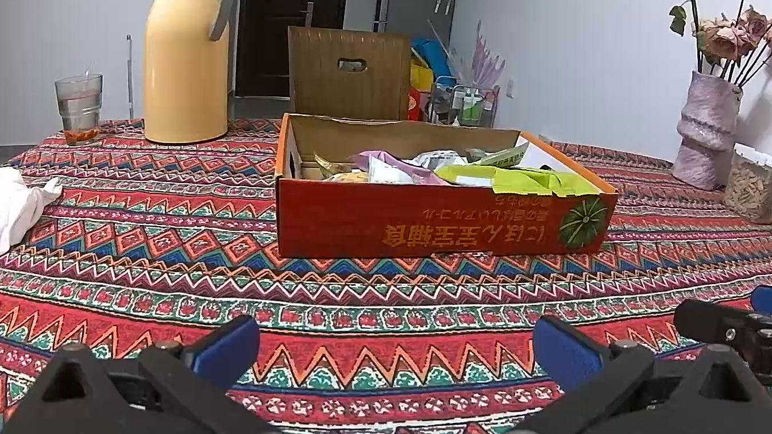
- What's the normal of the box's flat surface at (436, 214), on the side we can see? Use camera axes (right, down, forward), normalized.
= x=0.18, y=0.50, z=-0.85
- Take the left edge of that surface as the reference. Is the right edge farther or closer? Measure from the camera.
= farther
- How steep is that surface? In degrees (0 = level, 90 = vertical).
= 86 degrees
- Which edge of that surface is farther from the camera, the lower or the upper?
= lower
